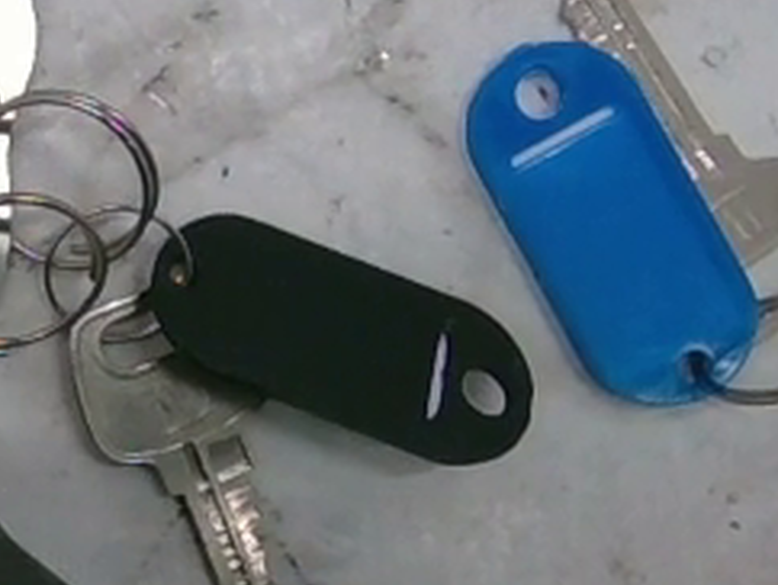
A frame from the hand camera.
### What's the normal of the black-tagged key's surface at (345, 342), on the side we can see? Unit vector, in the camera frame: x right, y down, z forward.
x=0.42, y=-0.15, z=-0.90

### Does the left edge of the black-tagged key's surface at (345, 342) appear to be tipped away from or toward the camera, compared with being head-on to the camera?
Toward the camera

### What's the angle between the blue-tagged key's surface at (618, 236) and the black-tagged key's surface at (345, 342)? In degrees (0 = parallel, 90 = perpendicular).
11°

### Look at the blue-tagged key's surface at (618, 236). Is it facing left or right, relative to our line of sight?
Right

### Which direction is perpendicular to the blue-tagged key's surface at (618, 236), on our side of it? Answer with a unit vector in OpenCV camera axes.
x=0.28, y=-0.03, z=-0.96

